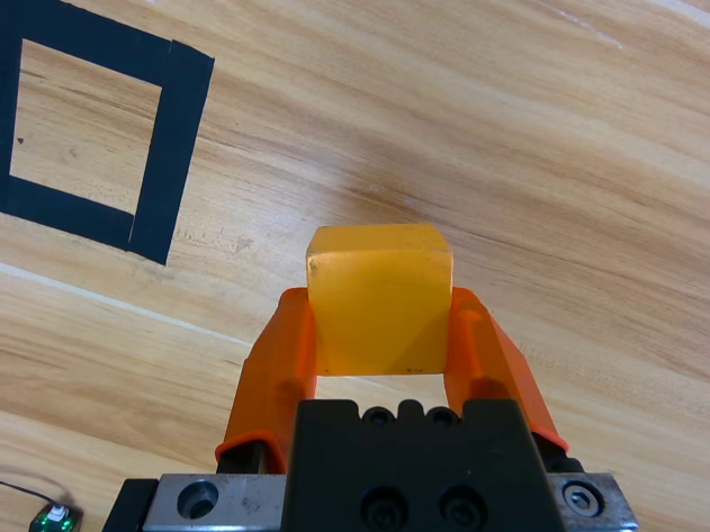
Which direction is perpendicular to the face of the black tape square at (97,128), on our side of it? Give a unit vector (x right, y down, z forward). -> (-0.02, 0.29, -0.96)
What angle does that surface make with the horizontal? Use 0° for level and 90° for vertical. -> 0 degrees
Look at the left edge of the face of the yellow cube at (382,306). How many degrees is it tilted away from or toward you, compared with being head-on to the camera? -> 0 degrees
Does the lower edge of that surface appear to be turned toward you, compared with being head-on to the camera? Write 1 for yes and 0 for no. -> 0
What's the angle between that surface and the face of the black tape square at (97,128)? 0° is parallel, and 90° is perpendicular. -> 4 degrees
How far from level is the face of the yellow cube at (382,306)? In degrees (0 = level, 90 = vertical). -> 4 degrees
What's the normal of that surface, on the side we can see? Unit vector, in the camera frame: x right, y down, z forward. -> (-0.05, 0.35, -0.94)
